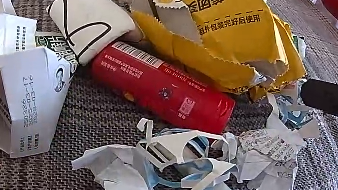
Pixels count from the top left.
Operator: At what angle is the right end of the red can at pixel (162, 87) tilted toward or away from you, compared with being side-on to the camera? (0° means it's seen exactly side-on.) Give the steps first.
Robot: Ends: right (227, 124); left (95, 55)
Axis, left to right (right, down, forward): (0.87, 0.46, -0.15)
Result: 12 degrees toward me
